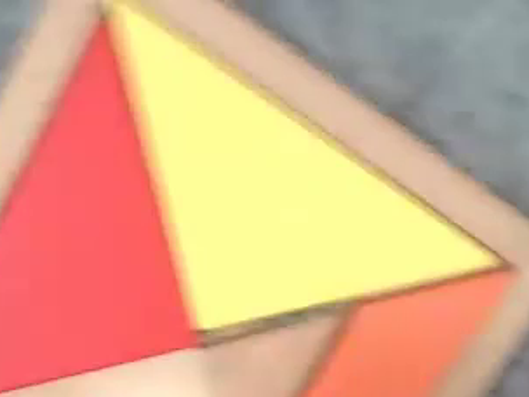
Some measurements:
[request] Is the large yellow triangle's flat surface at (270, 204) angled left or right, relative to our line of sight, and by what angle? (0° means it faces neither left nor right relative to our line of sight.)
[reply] Right by 5°
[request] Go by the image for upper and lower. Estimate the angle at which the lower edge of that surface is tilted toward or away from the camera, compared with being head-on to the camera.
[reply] 0°
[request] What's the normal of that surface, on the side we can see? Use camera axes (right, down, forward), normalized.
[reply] x=0.09, y=0.00, z=-1.00
